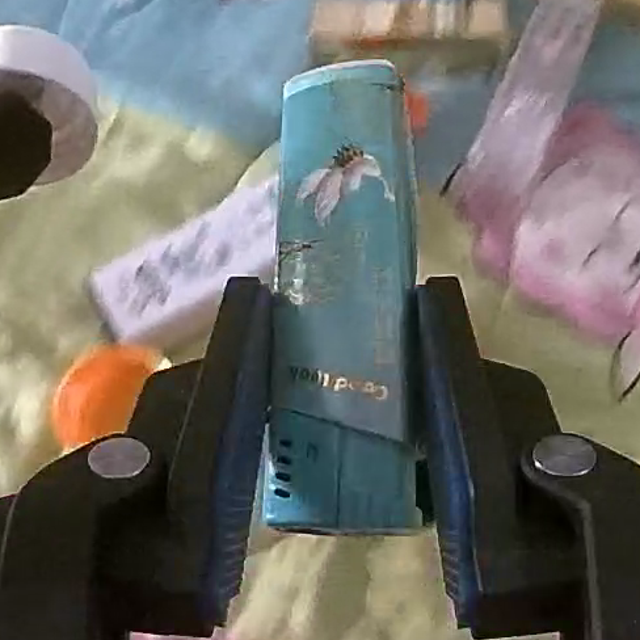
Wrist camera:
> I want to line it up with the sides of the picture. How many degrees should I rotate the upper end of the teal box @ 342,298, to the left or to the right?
turn it 1 deg left
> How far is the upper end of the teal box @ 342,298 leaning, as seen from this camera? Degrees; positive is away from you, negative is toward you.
22
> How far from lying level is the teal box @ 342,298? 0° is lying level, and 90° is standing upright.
9 deg
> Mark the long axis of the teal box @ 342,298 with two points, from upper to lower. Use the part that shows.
345,61 and 340,534
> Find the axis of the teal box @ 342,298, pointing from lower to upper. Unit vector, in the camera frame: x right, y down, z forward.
[0.02, -0.95, 0.33]
